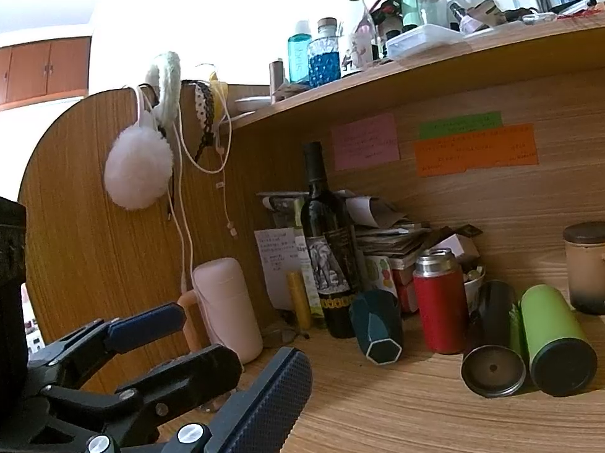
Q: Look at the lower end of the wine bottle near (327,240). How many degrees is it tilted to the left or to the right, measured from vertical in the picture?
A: 10 degrees to the right
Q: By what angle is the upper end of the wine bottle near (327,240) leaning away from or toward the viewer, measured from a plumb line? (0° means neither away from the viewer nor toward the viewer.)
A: 7 degrees away from the viewer
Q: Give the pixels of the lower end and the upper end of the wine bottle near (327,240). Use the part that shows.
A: (348,337) and (313,142)
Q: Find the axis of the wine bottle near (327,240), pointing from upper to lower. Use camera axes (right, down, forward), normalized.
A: x=0.18, y=0.98, z=-0.01
